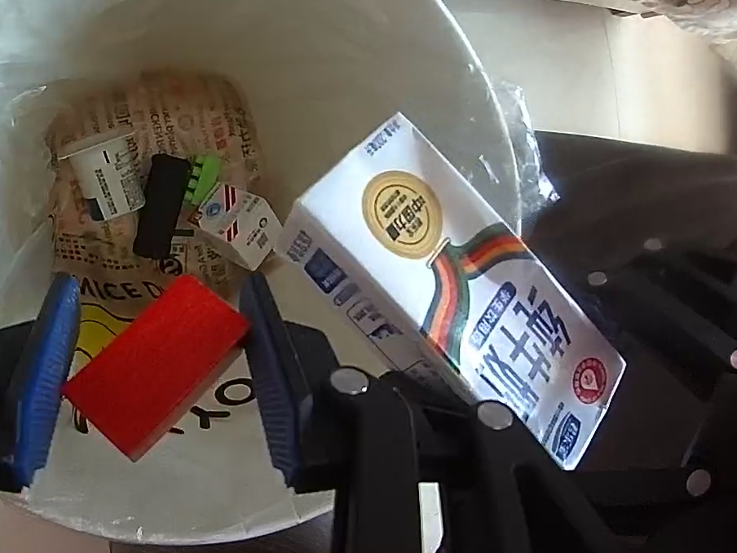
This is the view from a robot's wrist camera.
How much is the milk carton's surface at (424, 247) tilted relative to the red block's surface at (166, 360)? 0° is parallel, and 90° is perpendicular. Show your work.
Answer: Normal (right, down, forward): (0.39, -0.28, -0.88)
Other normal: (0.30, -0.44, -0.84)
Result: 11°
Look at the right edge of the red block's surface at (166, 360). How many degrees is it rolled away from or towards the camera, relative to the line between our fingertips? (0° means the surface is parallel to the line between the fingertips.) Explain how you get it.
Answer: Normal (right, down, forward): (0.30, -0.44, -0.84)
Line between the fingertips: (0.91, -0.04, 0.41)
Result: towards by 3°
